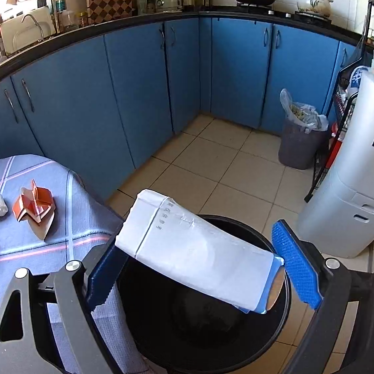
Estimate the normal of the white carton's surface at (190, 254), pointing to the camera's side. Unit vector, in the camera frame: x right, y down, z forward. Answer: x=0.04, y=-0.31, z=-0.95
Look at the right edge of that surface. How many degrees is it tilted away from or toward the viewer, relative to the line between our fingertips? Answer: 6° away from the viewer
